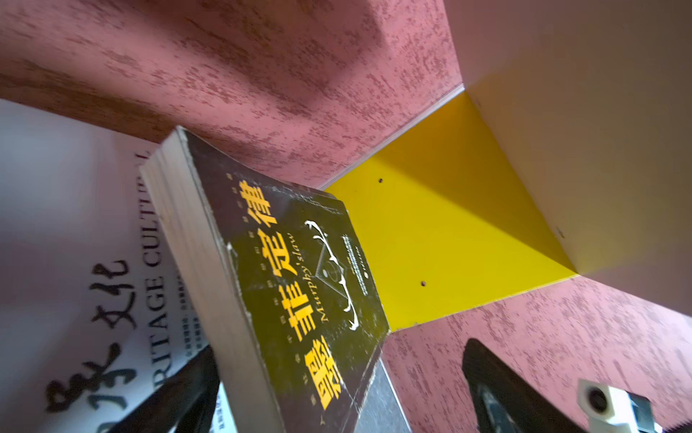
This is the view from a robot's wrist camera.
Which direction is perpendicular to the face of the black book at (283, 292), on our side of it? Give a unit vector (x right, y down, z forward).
x=0.89, y=-0.41, z=-0.20
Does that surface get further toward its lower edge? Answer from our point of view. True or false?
False.
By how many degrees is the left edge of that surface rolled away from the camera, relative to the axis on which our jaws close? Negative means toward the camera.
-63
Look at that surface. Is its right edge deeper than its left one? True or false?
True.
